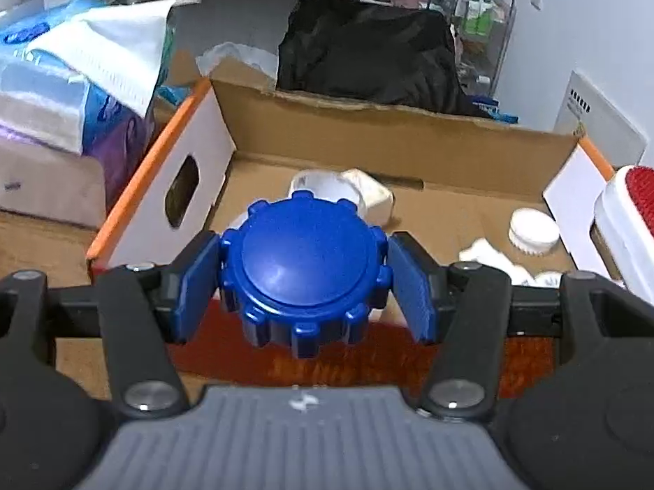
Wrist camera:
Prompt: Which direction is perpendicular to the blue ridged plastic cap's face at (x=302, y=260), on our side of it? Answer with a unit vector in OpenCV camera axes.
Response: (0.07, -0.56, -0.82)

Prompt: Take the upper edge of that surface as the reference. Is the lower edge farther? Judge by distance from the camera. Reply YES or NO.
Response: NO

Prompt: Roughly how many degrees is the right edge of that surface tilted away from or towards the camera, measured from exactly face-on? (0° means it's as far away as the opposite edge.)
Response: Away by 2 degrees

